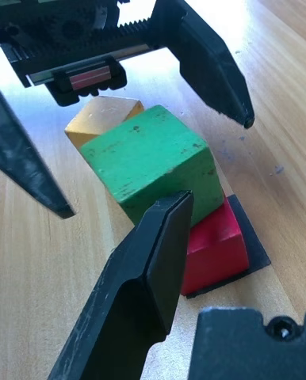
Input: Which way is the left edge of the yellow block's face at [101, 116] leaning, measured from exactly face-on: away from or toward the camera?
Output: Away
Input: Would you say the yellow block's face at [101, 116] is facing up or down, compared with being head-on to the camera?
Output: Up
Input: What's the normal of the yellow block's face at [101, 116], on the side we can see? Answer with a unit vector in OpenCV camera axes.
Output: [-0.34, -0.60, -0.72]
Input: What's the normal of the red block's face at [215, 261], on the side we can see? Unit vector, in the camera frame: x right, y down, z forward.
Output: [0.17, 0.68, -0.71]
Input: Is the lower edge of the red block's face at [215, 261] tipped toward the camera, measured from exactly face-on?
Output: No
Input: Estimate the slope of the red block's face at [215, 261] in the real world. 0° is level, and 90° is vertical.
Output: 89 degrees
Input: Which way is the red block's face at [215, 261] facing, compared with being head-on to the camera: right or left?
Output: Right
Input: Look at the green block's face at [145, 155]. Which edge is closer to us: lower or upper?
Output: Lower
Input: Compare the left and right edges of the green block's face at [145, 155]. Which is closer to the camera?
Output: Right
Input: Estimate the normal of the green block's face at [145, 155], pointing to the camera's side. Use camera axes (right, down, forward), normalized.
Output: [-0.31, -0.62, -0.72]
